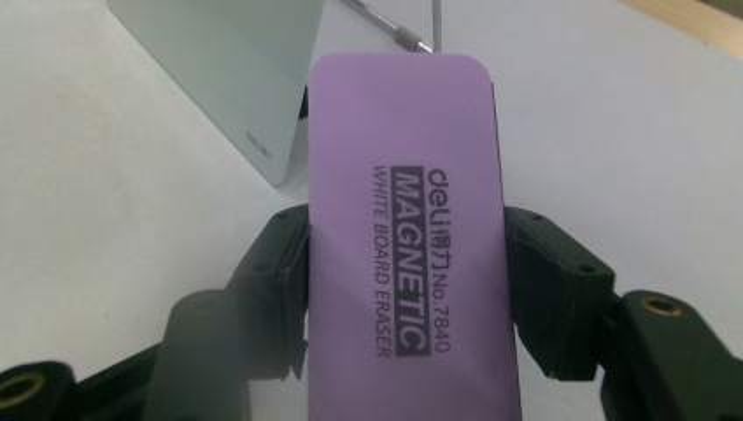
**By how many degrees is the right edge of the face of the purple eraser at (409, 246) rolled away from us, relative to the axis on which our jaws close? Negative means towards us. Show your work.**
Normal (right, down, forward): x=0.00, y=-0.16, z=-0.99
Line between the fingertips: x=1.00, y=0.01, z=0.01
Result: 0

